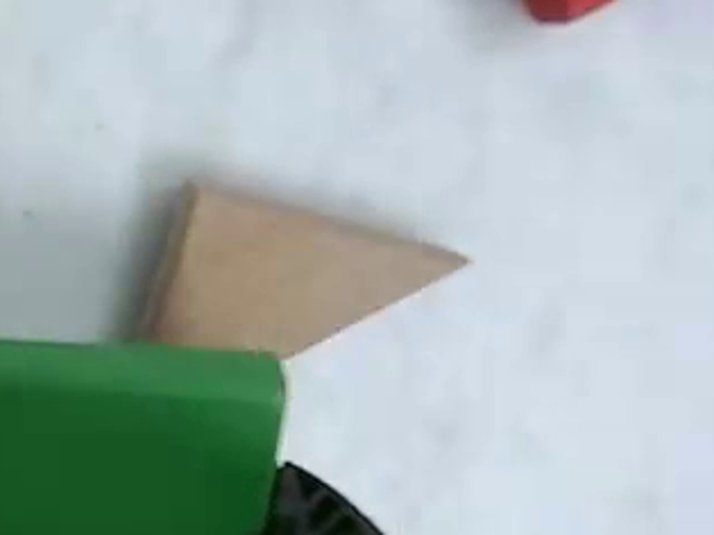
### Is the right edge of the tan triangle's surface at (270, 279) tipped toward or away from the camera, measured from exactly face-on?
away from the camera

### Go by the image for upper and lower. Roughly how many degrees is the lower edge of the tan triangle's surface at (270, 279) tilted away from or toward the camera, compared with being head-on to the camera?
14° away from the camera

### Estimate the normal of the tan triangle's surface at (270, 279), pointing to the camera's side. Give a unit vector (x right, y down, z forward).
[0.29, 0.22, -0.93]

